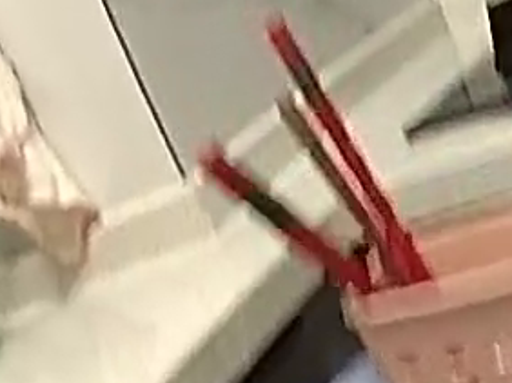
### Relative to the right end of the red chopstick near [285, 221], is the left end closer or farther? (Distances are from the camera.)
Closer

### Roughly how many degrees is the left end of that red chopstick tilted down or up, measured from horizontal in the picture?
Up by 39 deg

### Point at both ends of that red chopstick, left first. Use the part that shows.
[201, 152] and [370, 290]

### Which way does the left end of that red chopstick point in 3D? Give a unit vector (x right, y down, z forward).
[-0.72, -0.58, -0.37]

